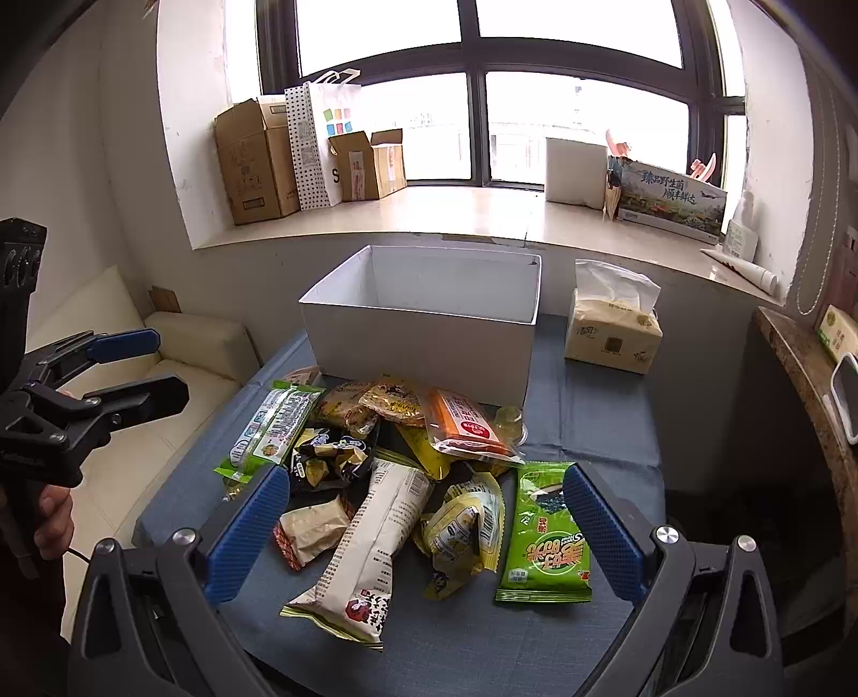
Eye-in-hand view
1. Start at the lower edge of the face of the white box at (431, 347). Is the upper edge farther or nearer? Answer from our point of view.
Nearer
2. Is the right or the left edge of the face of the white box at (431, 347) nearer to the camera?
The right edge
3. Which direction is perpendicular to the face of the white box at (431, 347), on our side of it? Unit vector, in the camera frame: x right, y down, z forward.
x=-0.30, y=0.58, z=-0.75
